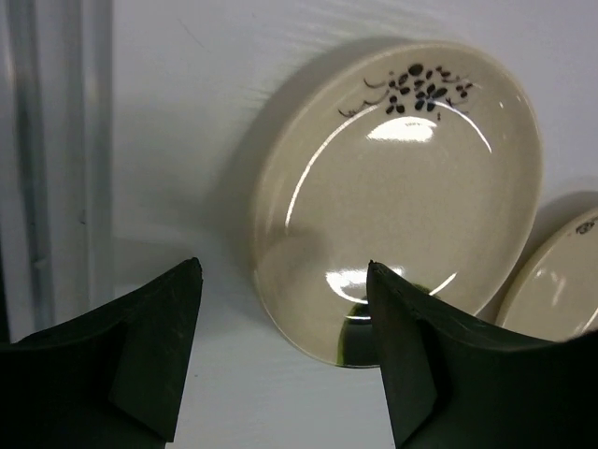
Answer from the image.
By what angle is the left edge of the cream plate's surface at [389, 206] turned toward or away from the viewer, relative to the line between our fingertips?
20° toward
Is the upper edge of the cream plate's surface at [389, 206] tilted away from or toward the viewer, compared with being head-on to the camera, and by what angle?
21° toward
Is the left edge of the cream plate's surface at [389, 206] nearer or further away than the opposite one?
Nearer
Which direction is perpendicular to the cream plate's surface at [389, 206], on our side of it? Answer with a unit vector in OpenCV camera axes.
x=0.33, y=0.35, z=-0.88
